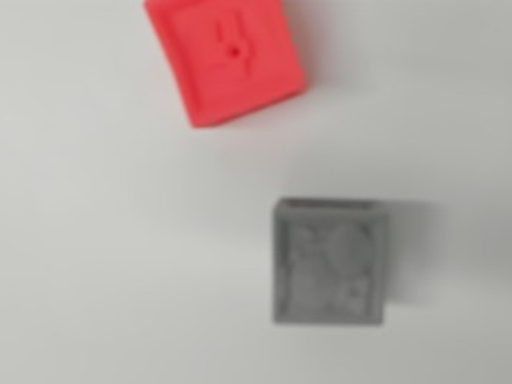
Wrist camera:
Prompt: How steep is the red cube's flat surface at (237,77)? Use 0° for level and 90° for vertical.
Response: 3 degrees.

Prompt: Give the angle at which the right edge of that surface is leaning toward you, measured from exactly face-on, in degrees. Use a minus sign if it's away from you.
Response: 5

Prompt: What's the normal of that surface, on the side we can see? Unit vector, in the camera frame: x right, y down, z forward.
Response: x=-0.07, y=0.02, z=-1.00

